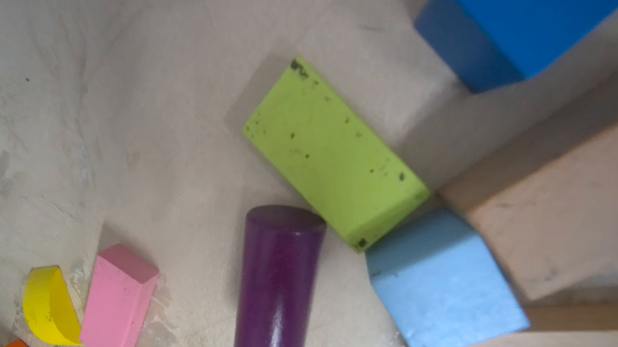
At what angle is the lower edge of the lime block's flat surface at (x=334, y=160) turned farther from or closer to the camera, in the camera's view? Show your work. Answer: Normal (right, down, forward): x=-0.12, y=0.10, z=-0.99
Result: farther from the camera by 4°
